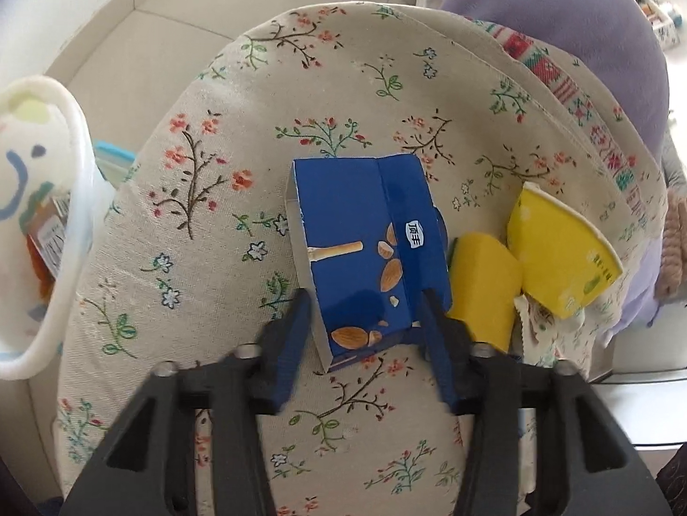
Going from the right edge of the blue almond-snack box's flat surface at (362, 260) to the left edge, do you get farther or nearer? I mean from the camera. nearer
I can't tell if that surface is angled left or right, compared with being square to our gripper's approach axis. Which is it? right
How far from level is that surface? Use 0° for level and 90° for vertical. 11 degrees
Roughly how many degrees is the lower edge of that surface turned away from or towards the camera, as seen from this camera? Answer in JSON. {"direction": "towards", "degrees": 3}
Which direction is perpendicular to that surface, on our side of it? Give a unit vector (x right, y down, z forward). [0.27, -0.06, -0.96]
